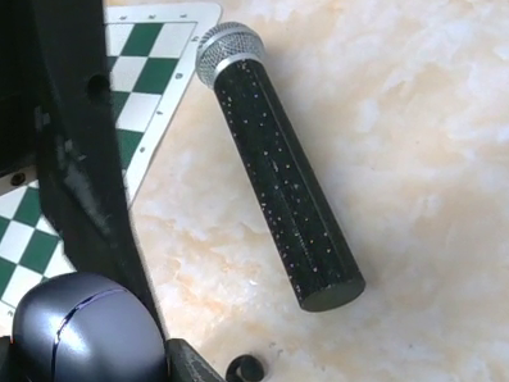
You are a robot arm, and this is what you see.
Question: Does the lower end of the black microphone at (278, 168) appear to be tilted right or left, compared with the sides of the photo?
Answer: right

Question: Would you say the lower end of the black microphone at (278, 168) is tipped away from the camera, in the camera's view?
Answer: no

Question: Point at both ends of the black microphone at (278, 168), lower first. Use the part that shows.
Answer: (338, 306) and (216, 26)

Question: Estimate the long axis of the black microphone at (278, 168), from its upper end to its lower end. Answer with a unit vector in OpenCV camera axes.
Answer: x=0.32, y=0.79, z=-0.53

